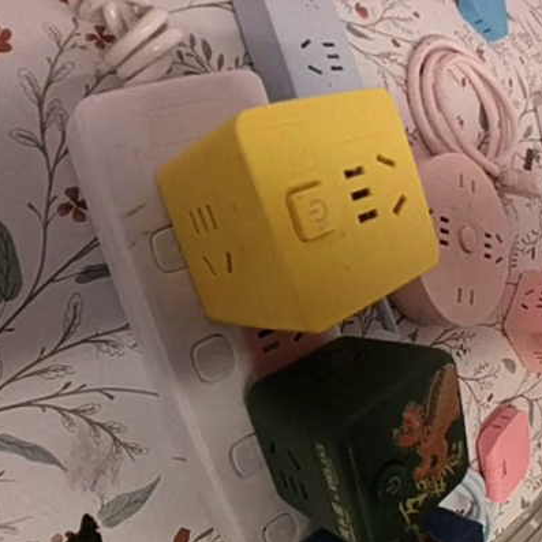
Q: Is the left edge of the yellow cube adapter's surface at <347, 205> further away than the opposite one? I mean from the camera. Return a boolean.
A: False
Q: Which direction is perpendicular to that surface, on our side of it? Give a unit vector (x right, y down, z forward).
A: (0.53, -0.05, -0.85)
